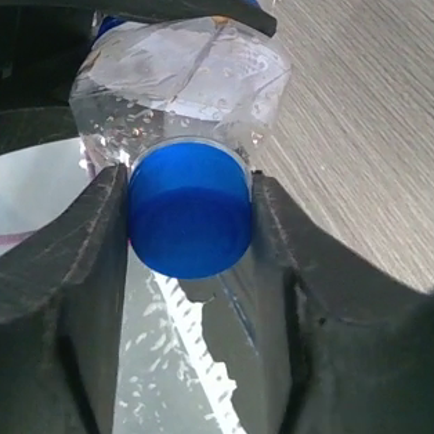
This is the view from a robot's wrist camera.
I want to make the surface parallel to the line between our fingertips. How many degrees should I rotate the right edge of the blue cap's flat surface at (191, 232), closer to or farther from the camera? Turn it closer to the camera by 4 degrees.
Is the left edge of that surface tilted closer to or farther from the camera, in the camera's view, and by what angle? Closer by 3 degrees.
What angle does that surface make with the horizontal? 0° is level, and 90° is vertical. 60 degrees.
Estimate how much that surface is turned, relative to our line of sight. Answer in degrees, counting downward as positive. 32
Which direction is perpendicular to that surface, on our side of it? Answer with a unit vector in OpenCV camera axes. x=0.08, y=0.51, z=-0.86
